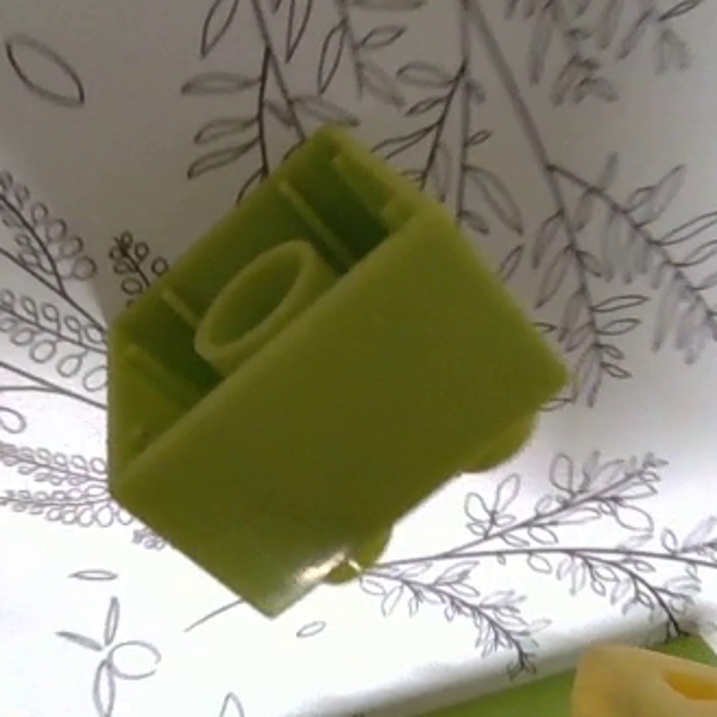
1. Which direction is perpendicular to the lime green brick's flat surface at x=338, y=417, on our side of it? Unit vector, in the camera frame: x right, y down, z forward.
x=0.22, y=0.38, z=-0.90
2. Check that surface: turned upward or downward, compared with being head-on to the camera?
Downward.
